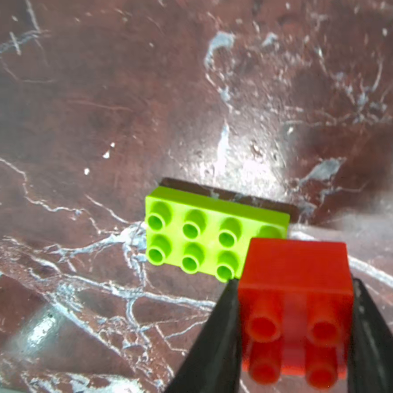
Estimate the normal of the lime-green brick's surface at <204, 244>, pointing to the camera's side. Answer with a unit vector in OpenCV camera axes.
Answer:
(-0.43, 0.42, -0.80)
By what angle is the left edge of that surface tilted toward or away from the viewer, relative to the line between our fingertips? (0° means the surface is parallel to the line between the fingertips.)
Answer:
9 degrees away
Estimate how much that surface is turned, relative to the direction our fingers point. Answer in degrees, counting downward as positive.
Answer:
-13
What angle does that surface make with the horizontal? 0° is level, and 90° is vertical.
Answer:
3 degrees
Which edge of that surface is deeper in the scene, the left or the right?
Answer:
Left
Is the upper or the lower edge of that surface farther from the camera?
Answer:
Lower
